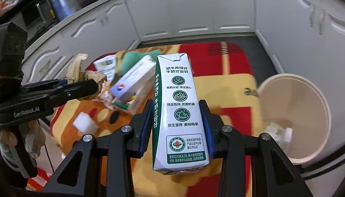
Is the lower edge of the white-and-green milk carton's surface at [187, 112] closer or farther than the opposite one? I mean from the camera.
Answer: Closer
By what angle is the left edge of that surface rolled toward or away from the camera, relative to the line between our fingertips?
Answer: Toward the camera by 2 deg
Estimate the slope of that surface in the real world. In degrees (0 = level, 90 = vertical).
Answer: 16 deg
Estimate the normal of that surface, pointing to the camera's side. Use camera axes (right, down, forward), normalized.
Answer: (0.03, -0.60, -0.80)
